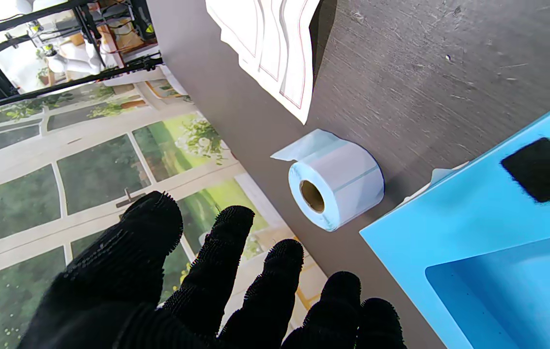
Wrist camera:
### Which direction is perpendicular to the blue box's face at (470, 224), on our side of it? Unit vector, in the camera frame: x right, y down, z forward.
x=-0.84, y=0.39, z=-0.37

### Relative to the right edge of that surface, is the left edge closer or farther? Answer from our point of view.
Farther.

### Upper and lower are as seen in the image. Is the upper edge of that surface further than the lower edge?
No.

